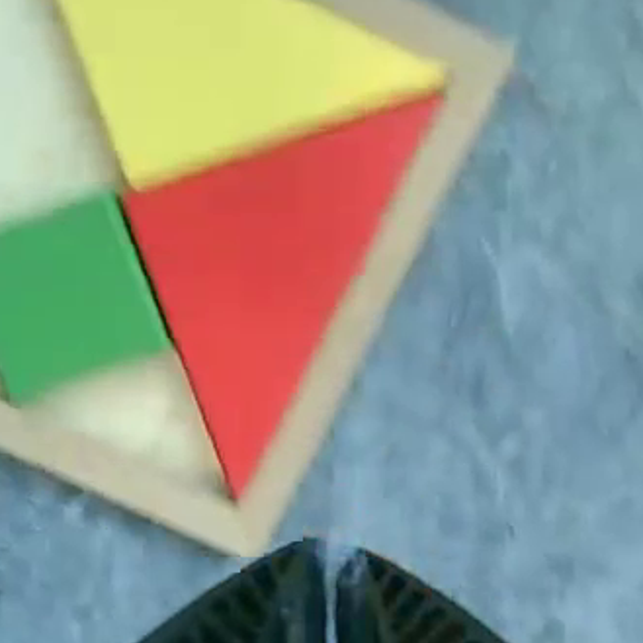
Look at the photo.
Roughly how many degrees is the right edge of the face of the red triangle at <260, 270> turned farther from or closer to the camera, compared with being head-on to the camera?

Closer by 5 degrees.

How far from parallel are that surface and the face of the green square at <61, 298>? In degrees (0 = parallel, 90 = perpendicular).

2 degrees.

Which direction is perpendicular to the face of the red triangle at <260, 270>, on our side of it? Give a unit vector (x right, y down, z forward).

(-0.01, 0.03, -1.00)

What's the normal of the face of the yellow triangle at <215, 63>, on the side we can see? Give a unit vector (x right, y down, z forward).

(-0.04, 0.01, -1.00)

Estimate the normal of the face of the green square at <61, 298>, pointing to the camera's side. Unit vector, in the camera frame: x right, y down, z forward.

(-0.05, 0.03, -1.00)

